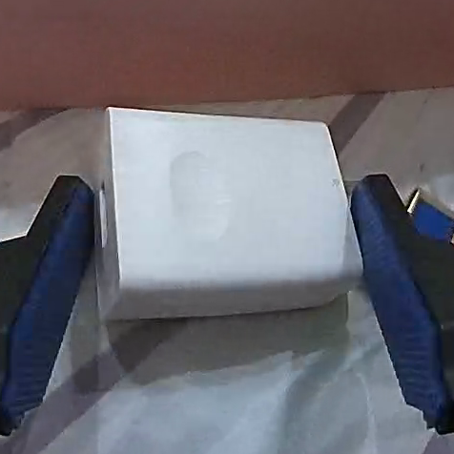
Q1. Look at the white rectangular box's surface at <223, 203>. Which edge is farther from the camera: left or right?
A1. right

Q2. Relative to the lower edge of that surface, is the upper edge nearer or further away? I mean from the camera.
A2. further away

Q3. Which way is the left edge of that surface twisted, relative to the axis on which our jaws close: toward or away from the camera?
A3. toward

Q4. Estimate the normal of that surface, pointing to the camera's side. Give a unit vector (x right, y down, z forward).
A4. (0.26, -0.35, -0.90)

